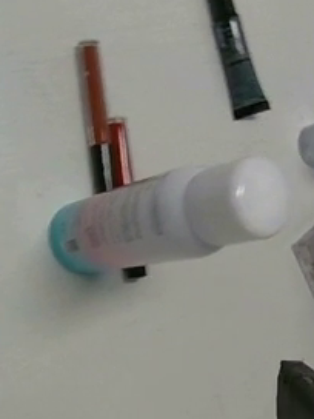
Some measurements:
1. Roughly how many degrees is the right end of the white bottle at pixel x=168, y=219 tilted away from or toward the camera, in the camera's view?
49° toward the camera.
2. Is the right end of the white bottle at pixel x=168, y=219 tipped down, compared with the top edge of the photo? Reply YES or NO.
NO
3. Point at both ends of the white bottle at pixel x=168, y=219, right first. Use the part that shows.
x=288, y=192 and x=50, y=246
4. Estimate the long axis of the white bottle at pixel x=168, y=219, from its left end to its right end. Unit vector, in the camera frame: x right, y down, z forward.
[0.65, -0.16, -0.74]
